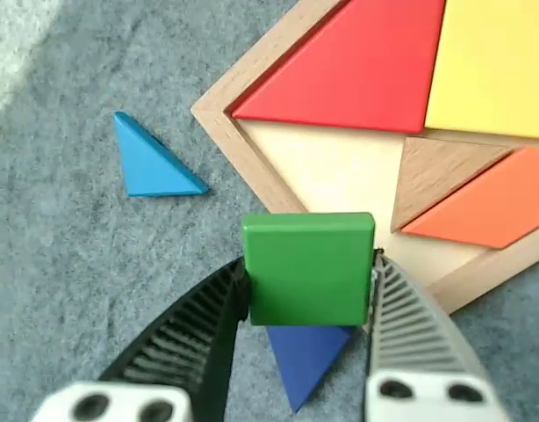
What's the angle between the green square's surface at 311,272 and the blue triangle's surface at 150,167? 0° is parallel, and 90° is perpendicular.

12°

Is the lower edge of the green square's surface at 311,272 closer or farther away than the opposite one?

Farther away

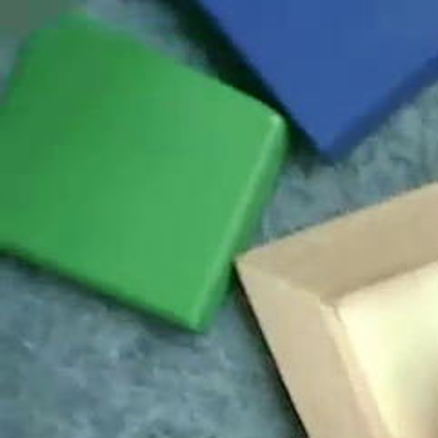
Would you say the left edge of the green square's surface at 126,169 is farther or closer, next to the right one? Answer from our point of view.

Farther

